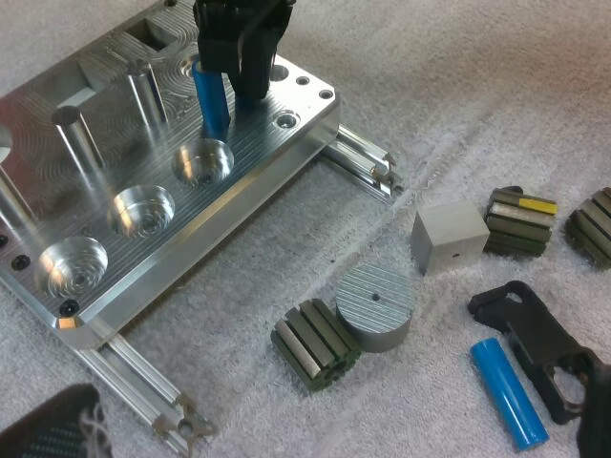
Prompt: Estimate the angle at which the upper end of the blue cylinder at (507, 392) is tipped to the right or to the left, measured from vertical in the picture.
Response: left by 28 deg

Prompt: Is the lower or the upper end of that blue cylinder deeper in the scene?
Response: upper

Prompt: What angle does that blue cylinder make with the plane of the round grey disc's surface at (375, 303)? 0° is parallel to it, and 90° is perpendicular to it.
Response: 2 deg

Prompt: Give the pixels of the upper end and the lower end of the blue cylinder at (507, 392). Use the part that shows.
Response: (480, 341) and (535, 446)

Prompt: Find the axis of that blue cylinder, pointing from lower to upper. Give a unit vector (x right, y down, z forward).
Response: (-0.31, -0.79, 0.53)

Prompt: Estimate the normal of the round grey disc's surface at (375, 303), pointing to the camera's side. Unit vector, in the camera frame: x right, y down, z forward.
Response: (0.01, -0.58, -0.81)

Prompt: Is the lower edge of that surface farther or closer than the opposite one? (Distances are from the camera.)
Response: closer

